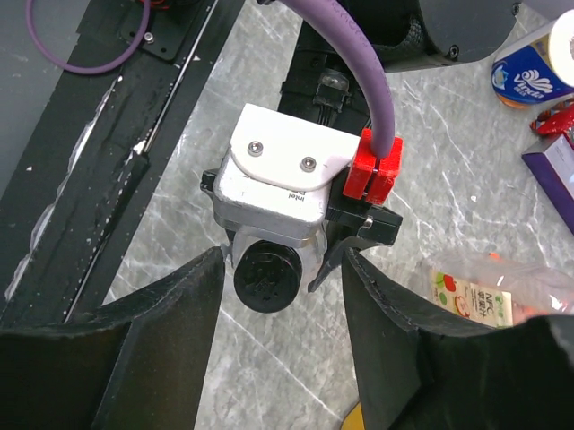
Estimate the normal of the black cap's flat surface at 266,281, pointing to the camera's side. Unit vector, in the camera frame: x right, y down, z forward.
(-0.08, 0.28, -0.96)
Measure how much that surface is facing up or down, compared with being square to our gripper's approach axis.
34 degrees up.
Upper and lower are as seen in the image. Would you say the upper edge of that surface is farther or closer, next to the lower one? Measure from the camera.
Closer.
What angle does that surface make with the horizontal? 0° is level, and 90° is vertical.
22 degrees.
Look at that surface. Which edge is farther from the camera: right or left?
The left edge.
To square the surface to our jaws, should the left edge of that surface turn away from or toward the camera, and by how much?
Turn it 3 degrees toward the camera.
